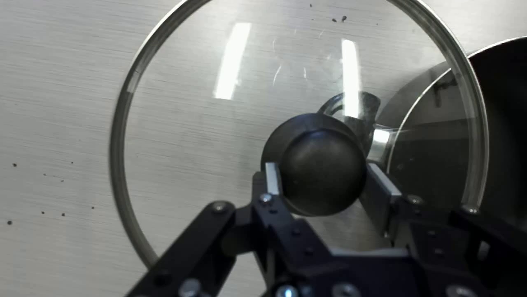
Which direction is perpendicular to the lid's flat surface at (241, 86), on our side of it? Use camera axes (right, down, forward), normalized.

[-0.05, 0.08, -1.00]

